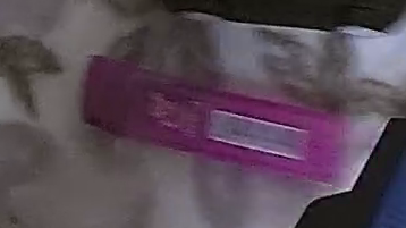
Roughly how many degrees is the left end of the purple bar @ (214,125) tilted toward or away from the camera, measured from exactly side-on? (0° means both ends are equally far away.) 9 deg away
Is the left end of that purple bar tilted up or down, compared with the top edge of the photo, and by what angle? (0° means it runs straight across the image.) 14 deg up
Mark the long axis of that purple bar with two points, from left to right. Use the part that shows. (82,88) and (349,155)
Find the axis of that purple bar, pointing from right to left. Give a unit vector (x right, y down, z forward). [-0.96, -0.21, 0.17]
